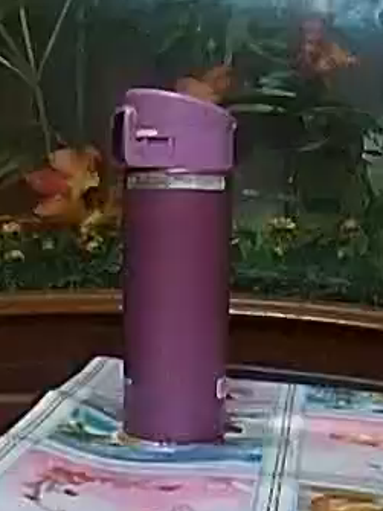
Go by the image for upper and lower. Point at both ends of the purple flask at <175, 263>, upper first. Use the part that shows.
<173, 89> and <176, 441>
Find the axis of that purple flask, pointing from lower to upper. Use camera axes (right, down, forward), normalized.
x=0.01, y=-1.00, z=-0.09
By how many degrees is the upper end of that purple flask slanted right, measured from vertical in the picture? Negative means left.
0
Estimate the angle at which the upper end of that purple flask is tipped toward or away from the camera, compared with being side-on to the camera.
Toward the camera by 6 degrees.
